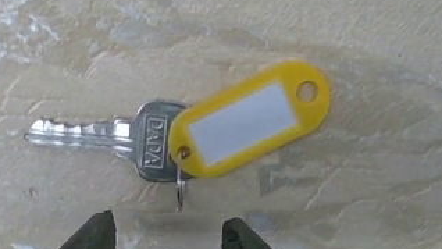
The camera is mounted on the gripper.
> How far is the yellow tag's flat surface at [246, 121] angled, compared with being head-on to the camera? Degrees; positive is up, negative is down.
-13
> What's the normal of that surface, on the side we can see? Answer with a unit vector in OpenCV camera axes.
[0.05, 0.23, -0.97]
